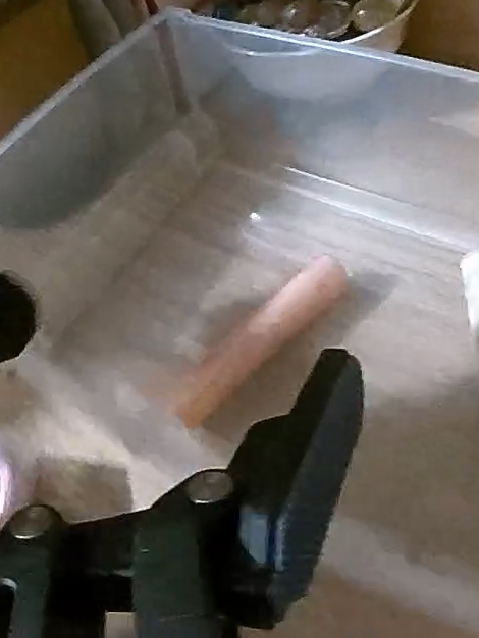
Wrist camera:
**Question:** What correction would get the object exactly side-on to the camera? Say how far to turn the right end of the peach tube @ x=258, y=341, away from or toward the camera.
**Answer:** turn it away from the camera by 1 degree

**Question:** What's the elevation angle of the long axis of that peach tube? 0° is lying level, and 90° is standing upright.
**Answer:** 10 degrees

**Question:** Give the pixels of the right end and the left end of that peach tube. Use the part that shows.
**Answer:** x=344, y=268 and x=174, y=415

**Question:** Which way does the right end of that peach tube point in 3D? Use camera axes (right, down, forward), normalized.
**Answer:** [0.77, -0.64, -0.03]

